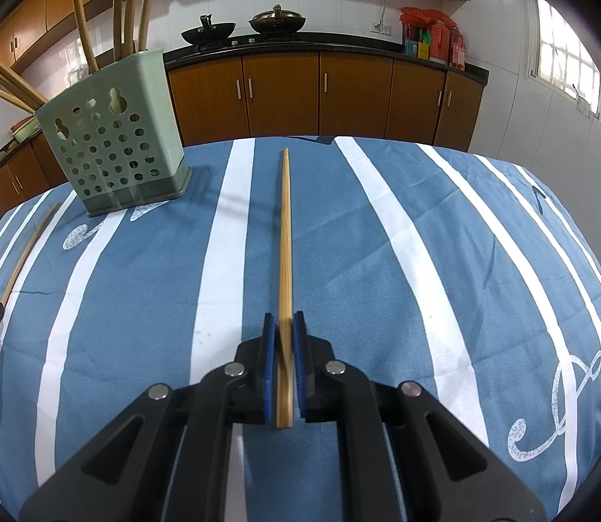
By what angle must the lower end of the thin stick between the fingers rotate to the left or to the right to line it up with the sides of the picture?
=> 0 degrees
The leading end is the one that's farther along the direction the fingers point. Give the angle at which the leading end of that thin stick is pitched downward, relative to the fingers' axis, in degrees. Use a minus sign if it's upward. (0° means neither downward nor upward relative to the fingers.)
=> -34
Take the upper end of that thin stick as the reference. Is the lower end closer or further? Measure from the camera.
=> closer
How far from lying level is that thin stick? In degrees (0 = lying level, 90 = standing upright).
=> 1 degree
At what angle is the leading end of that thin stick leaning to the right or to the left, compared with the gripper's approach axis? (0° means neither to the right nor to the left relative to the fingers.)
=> right by 1 degree
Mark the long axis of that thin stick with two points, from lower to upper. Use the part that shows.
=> <284, 427> and <285, 148>
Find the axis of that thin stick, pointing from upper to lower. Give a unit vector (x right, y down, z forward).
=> x=0.04, y=0.75, z=-0.65
